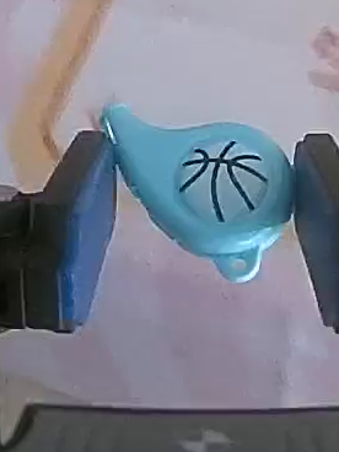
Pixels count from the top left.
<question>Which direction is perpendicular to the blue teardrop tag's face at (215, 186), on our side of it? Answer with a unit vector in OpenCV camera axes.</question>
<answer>[-0.09, -0.34, -0.93]</answer>
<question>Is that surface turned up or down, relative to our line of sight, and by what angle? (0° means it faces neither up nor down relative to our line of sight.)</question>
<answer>23 degrees up</answer>
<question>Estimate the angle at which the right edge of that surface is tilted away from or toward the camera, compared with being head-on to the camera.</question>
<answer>3 degrees toward the camera</answer>
